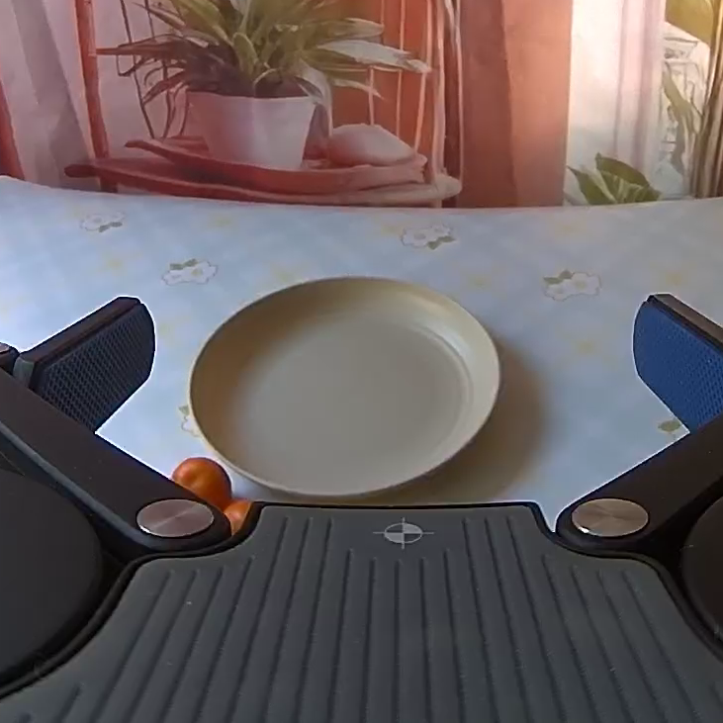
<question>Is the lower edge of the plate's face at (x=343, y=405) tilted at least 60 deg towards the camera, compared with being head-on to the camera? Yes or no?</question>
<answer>No.</answer>
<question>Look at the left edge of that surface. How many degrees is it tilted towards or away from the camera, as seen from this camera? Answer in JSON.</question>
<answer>{"direction": "away", "degrees": 8}</answer>
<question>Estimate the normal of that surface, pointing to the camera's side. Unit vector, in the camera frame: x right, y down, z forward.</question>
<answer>(-0.09, -0.70, -0.71)</answer>
